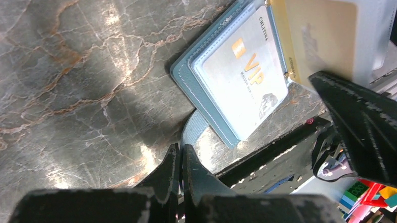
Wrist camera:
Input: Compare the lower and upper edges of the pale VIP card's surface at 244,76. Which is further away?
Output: The lower edge
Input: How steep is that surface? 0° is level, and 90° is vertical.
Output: 1 degree
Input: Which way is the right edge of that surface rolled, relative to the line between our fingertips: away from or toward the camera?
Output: Away from the camera
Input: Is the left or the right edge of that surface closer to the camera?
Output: The left edge
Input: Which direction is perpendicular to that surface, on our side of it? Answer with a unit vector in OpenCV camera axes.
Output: x=0.55, y=0.42, z=-0.72
